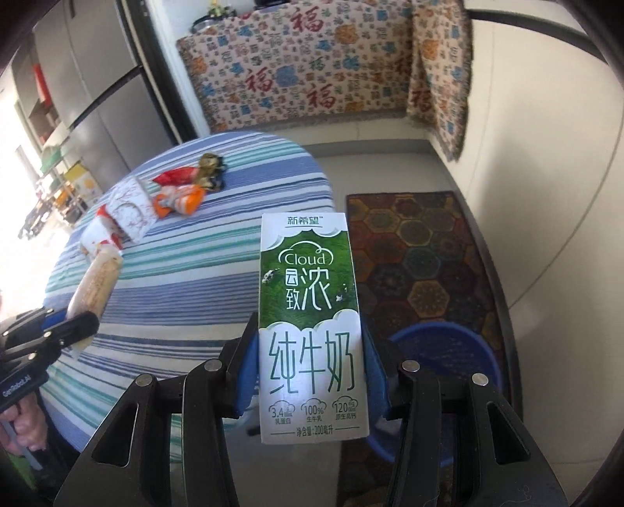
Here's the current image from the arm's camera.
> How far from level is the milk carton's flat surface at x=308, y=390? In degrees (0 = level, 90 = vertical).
17°
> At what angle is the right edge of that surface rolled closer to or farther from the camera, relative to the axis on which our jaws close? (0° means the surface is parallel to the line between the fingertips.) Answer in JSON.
{"direction": "farther", "degrees": 5}
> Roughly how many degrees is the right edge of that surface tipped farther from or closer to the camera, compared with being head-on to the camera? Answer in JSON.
{"direction": "farther", "degrees": 5}
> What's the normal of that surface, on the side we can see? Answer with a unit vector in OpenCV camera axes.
[0.10, -0.47, -0.88]
